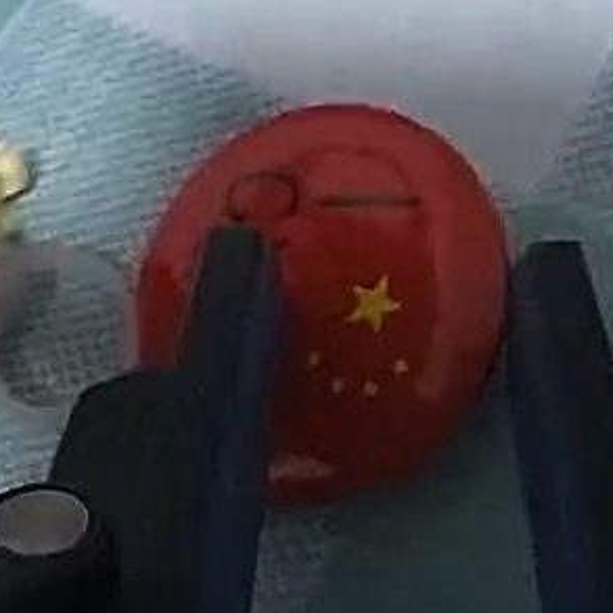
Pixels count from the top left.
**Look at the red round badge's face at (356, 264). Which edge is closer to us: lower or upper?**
Lower.

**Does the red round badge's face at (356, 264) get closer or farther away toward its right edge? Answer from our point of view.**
Closer.

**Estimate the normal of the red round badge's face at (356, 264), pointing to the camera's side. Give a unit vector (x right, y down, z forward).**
x=-0.17, y=-0.32, z=-0.93

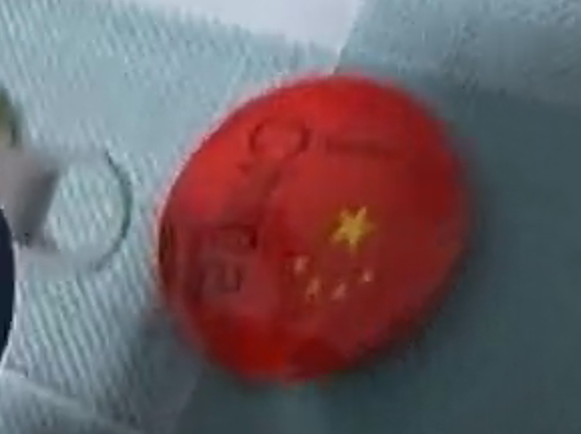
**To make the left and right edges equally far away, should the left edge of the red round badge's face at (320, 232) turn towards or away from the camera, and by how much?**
Turn it 23° towards the camera.

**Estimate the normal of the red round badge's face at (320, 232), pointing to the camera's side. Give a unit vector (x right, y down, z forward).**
x=-0.38, y=-0.39, z=-0.84

